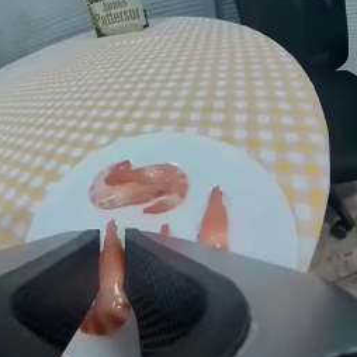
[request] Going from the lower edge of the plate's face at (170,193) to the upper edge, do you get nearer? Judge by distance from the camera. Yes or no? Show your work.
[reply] Normal (right, down, forward): (-0.08, -0.59, -0.80)
Result: no
